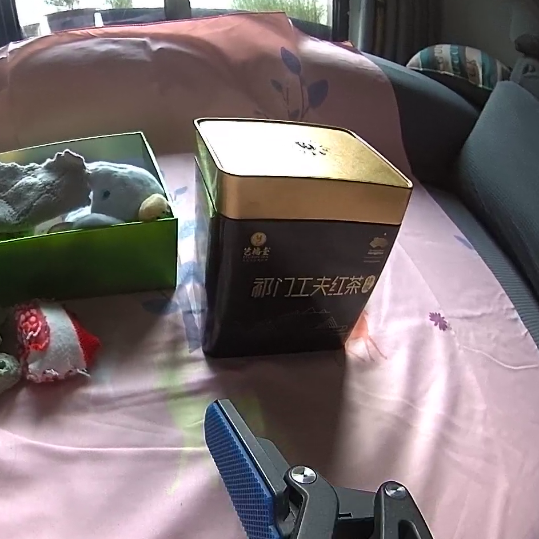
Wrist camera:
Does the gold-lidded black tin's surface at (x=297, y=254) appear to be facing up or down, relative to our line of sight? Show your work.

Normal (right, down, forward): [0.26, 0.65, -0.72]
Result: Down

